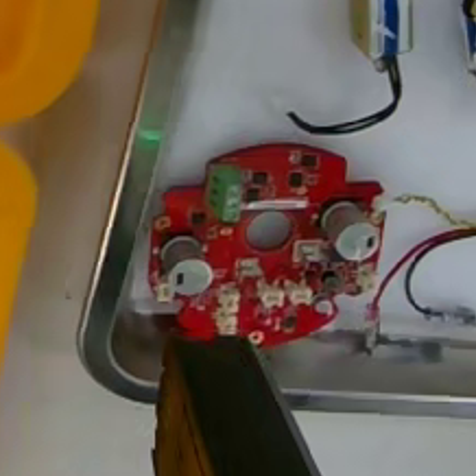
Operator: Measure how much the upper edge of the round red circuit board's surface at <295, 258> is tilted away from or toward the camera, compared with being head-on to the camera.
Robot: toward the camera by 36°
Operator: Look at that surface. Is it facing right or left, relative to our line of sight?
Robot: right
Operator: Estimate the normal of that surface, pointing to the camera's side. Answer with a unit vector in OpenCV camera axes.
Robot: x=0.31, y=0.54, z=-0.78
